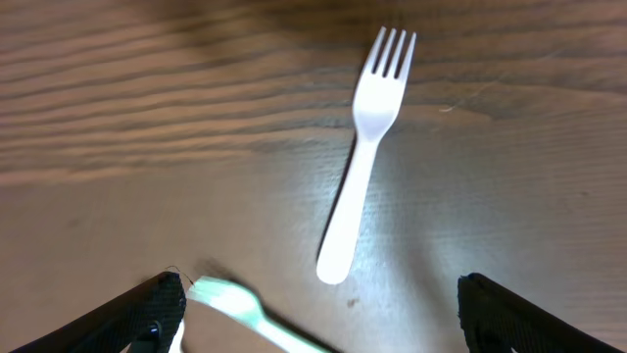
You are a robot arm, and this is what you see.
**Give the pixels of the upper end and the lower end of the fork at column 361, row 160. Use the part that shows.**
column 393, row 29 and column 330, row 284

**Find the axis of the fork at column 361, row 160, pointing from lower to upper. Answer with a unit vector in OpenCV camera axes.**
x=0.18, y=-0.91, z=-0.37

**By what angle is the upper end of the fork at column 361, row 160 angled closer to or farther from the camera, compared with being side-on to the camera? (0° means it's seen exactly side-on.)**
closer to the camera by 20°

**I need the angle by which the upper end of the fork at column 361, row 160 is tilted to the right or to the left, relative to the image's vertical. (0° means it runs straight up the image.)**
to the right by 14°

